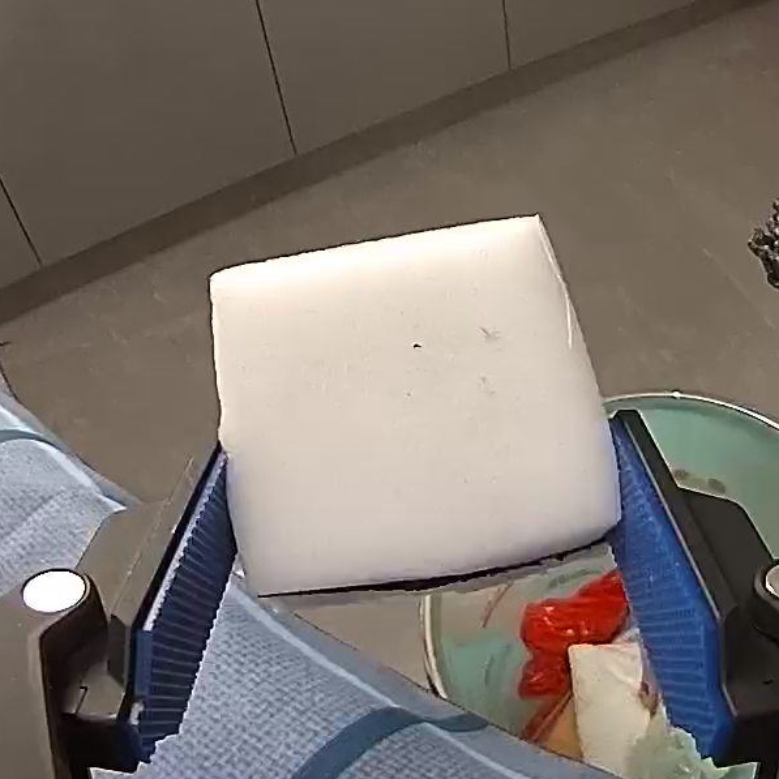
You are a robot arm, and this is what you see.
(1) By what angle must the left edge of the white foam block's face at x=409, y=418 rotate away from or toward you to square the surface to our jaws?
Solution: Turn it 1 degree toward me
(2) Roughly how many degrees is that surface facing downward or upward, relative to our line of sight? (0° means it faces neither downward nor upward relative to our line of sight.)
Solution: 19 degrees upward
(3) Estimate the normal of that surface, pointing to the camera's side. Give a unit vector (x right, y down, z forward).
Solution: (-0.03, -0.36, -0.93)
